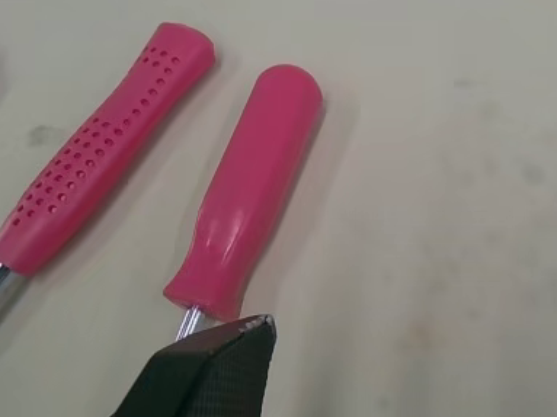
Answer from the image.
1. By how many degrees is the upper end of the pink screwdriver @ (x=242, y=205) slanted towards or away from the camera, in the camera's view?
22° away.
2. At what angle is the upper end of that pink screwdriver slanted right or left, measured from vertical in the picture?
22° right.
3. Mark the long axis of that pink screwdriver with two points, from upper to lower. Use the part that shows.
(x=298, y=68) and (x=188, y=342)
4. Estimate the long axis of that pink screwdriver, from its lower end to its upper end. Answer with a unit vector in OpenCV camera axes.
x=0.33, y=-0.87, z=0.37
